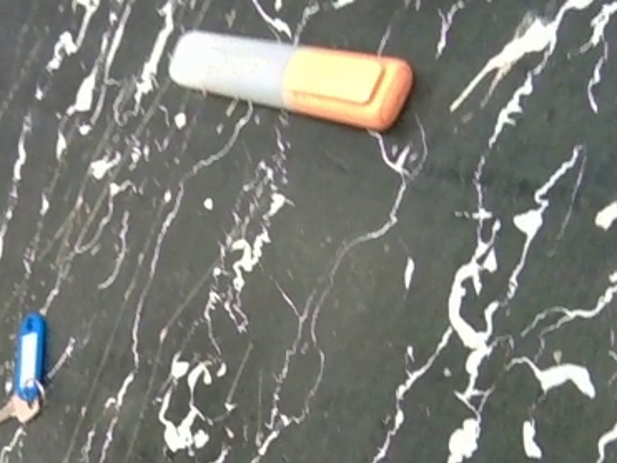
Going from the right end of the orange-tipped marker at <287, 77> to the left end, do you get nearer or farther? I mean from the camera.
farther
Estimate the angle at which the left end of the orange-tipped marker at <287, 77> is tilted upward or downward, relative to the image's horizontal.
up by 10°
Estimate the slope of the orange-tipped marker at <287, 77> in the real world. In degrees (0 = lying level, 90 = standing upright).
3°
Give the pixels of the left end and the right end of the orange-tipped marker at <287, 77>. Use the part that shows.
<171, 56> and <407, 99>
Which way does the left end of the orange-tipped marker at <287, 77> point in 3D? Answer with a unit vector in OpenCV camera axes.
[-0.71, -0.29, 0.64]
